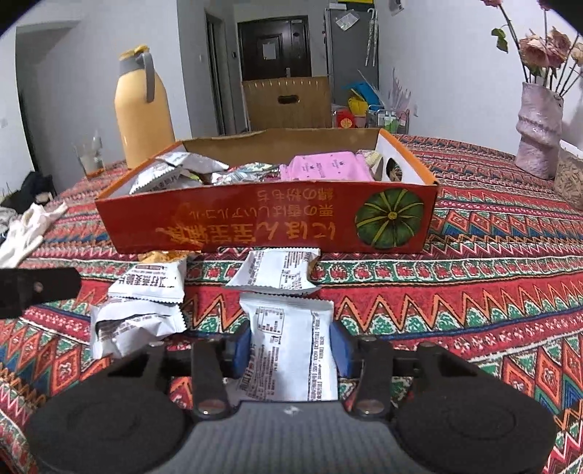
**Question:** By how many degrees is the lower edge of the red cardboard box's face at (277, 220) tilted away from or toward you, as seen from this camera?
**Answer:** Away by 34°.

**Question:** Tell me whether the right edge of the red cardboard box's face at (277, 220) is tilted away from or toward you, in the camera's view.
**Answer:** Toward.

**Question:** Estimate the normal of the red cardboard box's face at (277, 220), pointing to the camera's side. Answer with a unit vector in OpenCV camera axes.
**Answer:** (-0.08, 0.60, -0.80)

